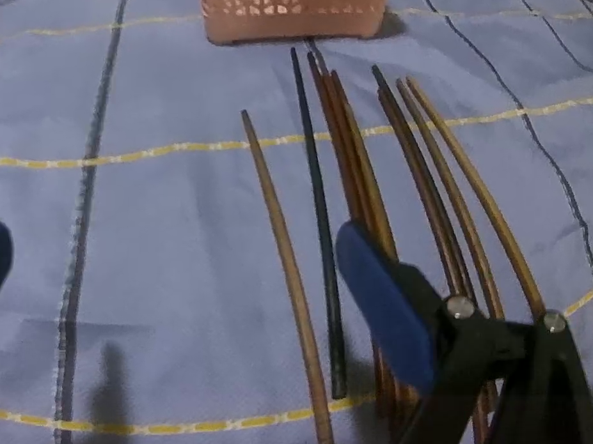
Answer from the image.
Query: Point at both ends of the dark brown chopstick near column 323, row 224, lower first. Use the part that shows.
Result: column 337, row 399 and column 290, row 48
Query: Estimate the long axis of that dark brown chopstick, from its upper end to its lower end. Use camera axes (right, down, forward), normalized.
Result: x=0.10, y=0.88, z=-0.47
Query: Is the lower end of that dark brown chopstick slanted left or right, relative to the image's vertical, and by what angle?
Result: 8 degrees right
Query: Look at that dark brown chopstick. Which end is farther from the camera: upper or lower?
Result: upper
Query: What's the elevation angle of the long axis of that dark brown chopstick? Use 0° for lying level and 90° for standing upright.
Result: 0 degrees
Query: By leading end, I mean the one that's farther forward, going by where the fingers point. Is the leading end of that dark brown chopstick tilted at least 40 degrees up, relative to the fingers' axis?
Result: no
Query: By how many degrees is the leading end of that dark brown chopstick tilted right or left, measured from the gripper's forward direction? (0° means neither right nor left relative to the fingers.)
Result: 6 degrees right
